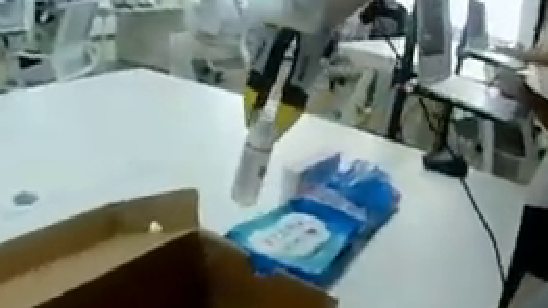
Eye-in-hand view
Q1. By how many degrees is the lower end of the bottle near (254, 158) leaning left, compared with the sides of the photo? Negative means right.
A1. 16

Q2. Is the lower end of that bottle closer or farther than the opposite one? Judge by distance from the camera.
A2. farther

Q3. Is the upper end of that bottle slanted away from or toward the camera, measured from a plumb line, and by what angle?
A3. toward the camera by 4°

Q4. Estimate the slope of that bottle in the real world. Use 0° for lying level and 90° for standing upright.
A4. 80°

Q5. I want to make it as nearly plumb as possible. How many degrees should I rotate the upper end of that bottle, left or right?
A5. turn it left by 9°

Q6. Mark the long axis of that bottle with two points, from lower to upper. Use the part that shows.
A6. (241, 205) and (267, 112)

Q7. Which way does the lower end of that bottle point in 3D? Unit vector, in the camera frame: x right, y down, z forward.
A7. (-0.26, 0.87, 0.43)

